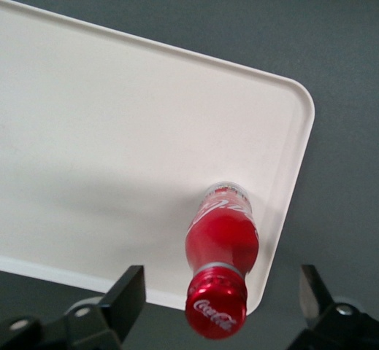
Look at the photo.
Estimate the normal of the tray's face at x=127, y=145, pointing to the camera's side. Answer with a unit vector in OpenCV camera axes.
(-0.11, 0.15, -0.98)
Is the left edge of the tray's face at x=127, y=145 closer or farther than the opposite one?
farther
